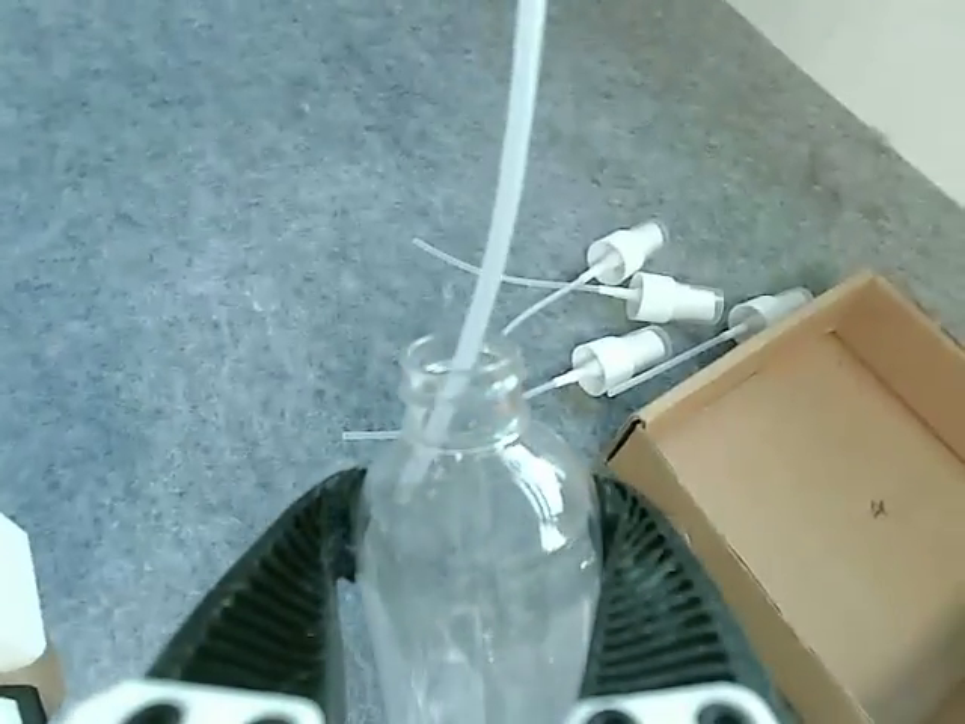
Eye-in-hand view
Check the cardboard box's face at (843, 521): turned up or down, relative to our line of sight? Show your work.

Normal (right, down, forward): (0.14, -0.50, -0.86)
Result: up

